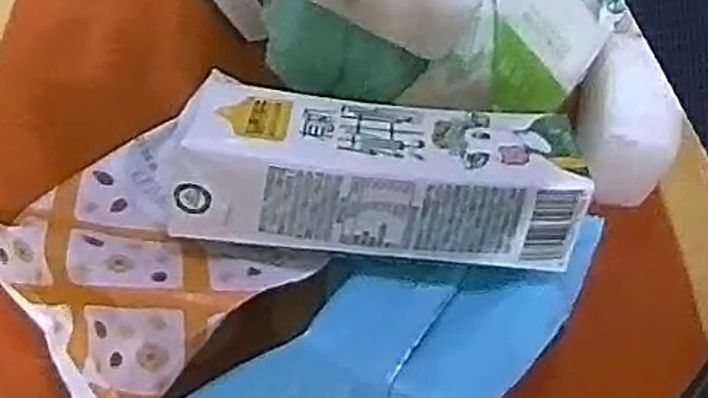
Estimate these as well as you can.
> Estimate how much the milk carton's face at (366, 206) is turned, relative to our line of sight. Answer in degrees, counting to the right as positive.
0
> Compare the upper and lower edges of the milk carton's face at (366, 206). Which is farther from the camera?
the lower edge
